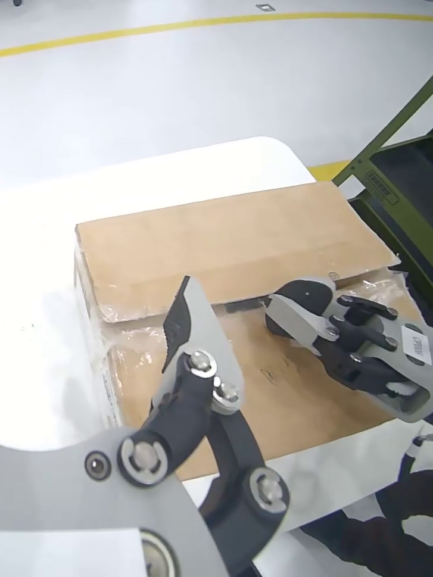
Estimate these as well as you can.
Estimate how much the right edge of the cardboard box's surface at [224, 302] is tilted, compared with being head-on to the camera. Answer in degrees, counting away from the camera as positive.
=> 27
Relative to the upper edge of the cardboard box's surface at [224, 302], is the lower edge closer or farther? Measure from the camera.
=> closer
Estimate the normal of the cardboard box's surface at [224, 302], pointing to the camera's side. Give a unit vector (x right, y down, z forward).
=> x=0.41, y=-0.38, z=-0.83
